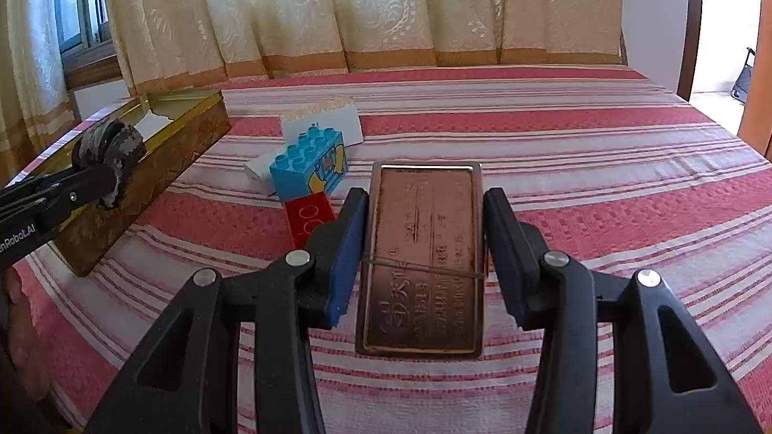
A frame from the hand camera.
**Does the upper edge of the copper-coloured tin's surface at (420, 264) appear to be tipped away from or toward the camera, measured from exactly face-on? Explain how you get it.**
Normal (right, down, forward): (-0.14, -0.36, -0.92)
Result: Away.

